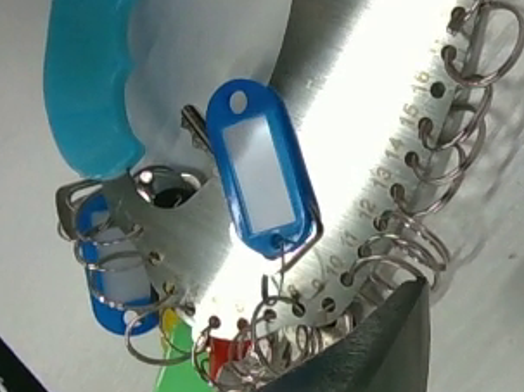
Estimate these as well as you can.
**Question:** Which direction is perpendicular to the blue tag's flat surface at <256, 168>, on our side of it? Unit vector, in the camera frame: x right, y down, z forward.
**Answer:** x=-0.51, y=0.04, z=-0.86

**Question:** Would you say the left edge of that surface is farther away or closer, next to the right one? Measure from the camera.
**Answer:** farther away

